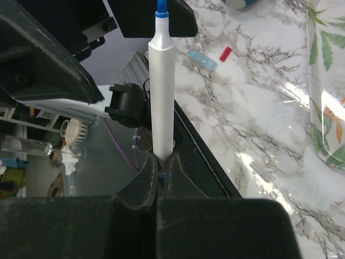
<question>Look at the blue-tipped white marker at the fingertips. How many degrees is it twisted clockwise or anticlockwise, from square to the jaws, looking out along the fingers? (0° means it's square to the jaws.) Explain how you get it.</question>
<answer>Ends: upper (163,0); lower (161,168)
Axis, lower to upper (right, down, forward): x=0.04, y=-0.77, z=-0.63
Fingers: x=0.00, y=-0.76, z=0.65
Result: 3° clockwise.</answer>
